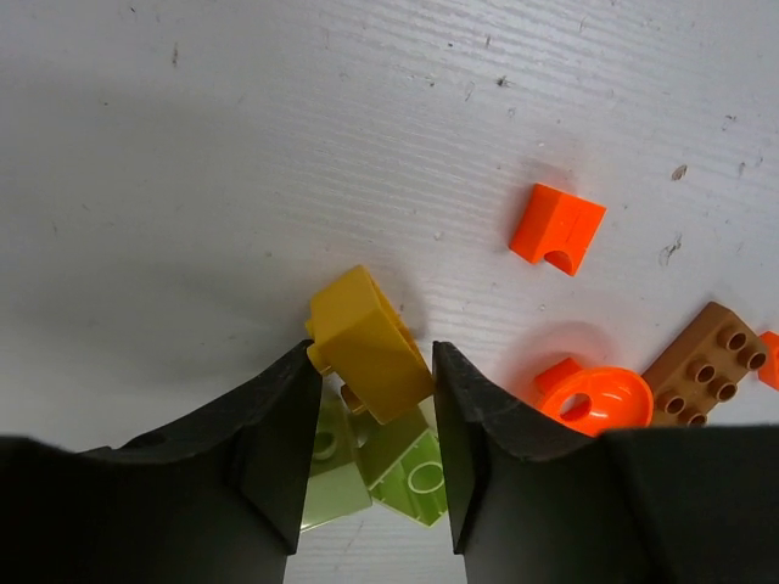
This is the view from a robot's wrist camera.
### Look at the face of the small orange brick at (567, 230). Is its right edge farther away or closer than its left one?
Farther away.

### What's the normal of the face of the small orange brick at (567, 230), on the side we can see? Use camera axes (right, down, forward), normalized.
x=0.10, y=0.34, z=-0.94

